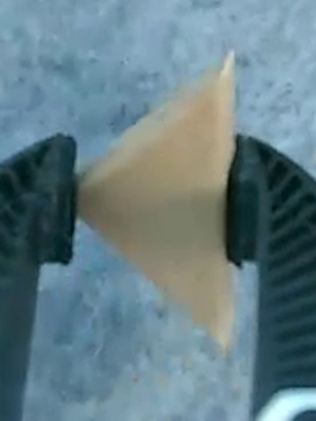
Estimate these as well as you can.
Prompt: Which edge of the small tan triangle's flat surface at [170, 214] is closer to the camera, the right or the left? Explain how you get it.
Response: Normal (right, down, forward): (-0.20, 0.41, -0.89)
Result: The right edge

